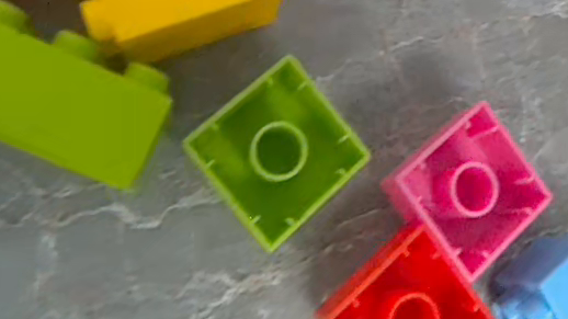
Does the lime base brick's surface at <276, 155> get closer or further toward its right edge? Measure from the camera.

Further.

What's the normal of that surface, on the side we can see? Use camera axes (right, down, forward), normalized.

x=0.15, y=-0.13, z=-0.98

